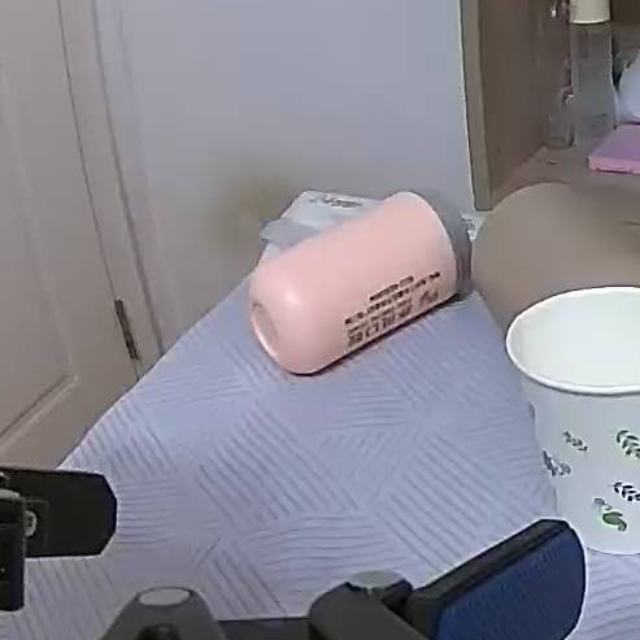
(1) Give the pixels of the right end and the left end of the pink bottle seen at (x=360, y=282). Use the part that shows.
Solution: (x=464, y=227) and (x=258, y=339)
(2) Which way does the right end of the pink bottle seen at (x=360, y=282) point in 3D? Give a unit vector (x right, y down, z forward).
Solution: x=0.85, y=-0.45, z=0.29
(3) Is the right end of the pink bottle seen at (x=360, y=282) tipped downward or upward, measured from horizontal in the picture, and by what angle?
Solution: Upward by 29 degrees.
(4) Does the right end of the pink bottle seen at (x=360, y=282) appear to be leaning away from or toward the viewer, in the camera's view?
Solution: Away from the viewer.
